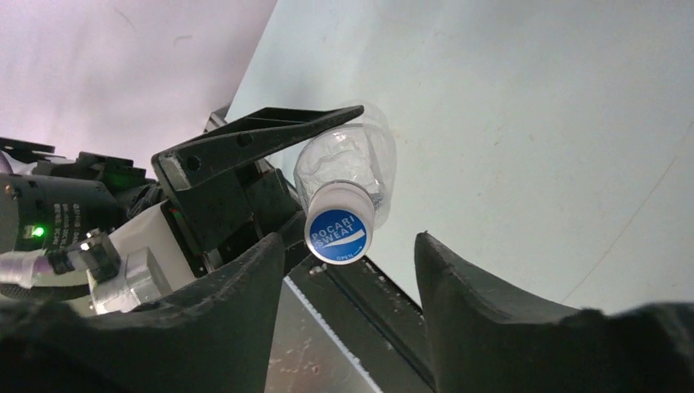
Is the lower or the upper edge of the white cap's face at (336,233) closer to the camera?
upper

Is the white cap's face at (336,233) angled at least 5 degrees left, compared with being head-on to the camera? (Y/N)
Y

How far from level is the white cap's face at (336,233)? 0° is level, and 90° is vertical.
33 degrees

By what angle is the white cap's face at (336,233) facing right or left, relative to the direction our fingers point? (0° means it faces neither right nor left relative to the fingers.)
12 degrees left

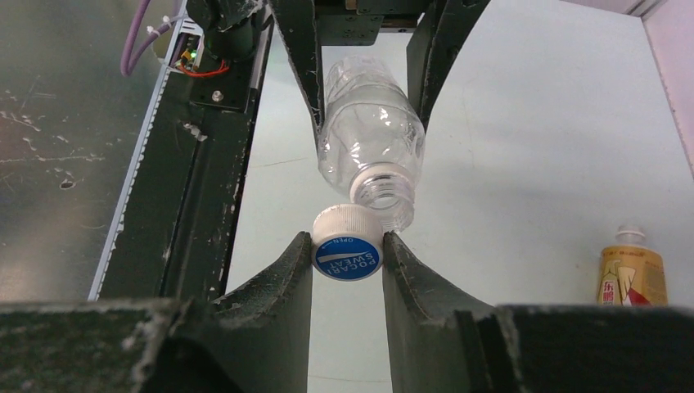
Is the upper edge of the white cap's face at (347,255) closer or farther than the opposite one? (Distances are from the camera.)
closer

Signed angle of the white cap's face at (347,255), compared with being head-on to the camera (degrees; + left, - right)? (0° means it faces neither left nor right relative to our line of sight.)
1

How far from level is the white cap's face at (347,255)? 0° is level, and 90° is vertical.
54 degrees

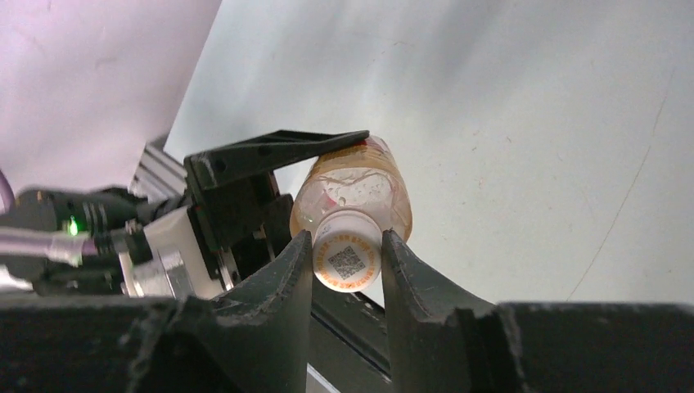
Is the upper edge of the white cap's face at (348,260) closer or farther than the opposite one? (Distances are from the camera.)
closer

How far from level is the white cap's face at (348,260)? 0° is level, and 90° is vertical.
37 degrees

